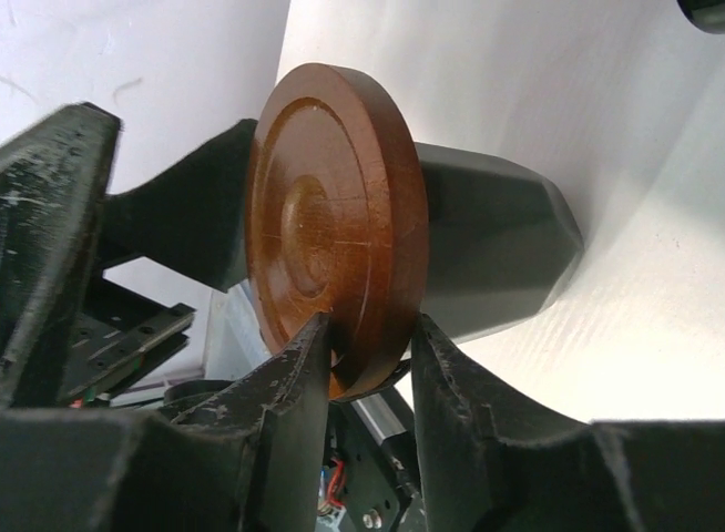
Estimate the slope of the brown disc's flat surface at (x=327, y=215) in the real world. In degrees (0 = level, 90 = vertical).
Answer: 2°
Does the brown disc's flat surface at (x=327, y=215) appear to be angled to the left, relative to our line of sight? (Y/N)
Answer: Y
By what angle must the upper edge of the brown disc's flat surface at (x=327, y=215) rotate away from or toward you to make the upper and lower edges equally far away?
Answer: turn it 3° away from me
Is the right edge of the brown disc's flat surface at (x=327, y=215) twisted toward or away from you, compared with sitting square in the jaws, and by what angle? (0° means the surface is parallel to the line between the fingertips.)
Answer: 56° toward
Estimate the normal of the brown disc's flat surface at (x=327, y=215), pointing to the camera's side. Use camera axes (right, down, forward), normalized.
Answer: [-0.84, 0.08, -0.54]
